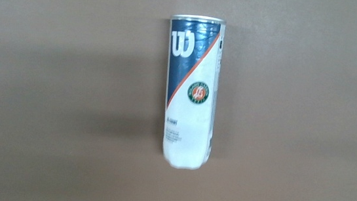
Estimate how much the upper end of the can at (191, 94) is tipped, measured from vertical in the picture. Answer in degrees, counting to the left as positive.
-5
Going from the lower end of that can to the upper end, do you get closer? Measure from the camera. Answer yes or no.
Yes.
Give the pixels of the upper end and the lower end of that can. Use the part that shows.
(199, 15) and (184, 168)
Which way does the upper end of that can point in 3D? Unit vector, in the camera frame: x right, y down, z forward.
(0.08, -0.97, -0.21)
